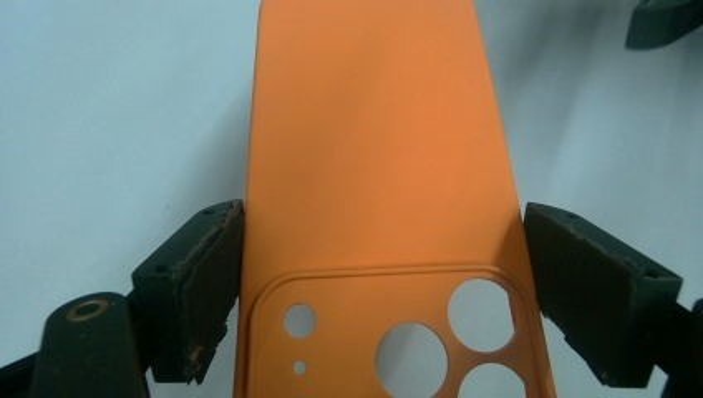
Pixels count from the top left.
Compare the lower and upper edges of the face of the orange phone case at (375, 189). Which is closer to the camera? The lower edge.
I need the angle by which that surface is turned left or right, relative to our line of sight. 5 deg right.
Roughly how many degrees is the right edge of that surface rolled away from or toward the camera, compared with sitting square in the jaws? 1 deg away from the camera.
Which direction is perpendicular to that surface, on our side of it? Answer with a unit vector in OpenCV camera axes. x=0.02, y=-0.34, z=-0.94
